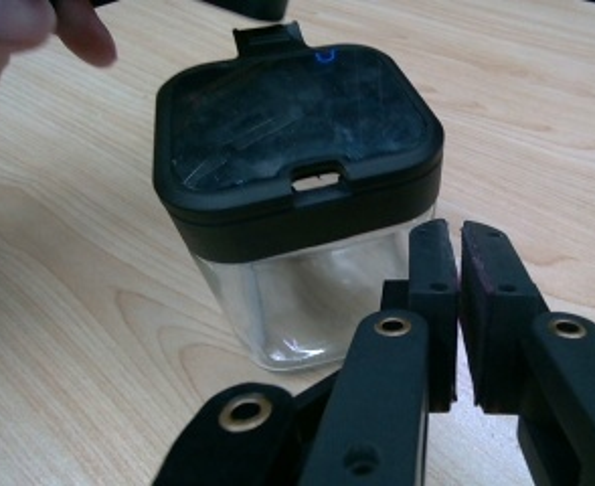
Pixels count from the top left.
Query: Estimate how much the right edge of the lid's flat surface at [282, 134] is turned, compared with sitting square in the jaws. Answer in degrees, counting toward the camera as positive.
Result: -1
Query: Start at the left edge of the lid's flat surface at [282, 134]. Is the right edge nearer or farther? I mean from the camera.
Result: nearer
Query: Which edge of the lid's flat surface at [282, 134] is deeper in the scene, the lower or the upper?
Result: upper
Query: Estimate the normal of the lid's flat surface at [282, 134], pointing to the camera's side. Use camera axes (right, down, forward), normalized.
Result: x=-0.18, y=-0.66, z=-0.73
